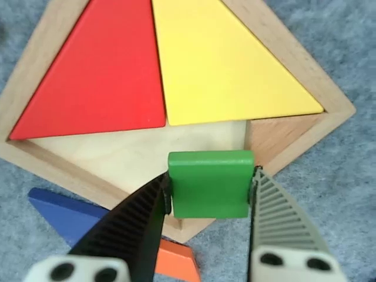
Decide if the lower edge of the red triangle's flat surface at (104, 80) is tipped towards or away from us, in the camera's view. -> away from us
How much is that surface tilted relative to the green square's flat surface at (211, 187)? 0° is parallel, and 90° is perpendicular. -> 5°
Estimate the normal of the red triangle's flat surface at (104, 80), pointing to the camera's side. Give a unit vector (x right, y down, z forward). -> (0.04, 0.55, -0.84)
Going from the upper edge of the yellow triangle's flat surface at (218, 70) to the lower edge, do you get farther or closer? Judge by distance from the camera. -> farther
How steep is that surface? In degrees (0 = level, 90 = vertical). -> 1°
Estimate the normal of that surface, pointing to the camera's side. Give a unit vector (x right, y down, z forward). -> (0.06, 0.55, -0.84)
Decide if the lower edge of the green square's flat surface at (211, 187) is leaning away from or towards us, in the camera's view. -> away from us
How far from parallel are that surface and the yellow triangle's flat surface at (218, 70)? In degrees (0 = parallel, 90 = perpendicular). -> 6°
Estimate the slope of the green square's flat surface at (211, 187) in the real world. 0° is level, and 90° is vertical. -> 6°
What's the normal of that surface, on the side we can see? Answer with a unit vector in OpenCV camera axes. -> (-0.05, 0.54, -0.84)
